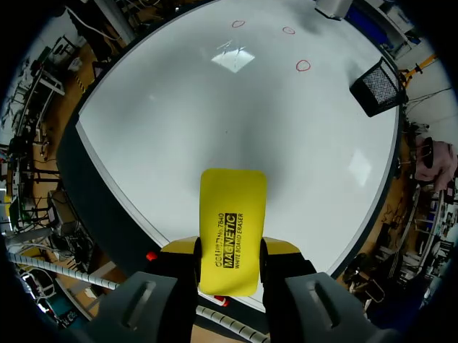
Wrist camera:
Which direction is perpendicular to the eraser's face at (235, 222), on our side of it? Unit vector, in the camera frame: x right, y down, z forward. x=0.01, y=-0.21, z=-0.98
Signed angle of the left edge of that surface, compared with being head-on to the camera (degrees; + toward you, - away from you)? 3
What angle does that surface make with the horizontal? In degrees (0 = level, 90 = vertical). 9 deg
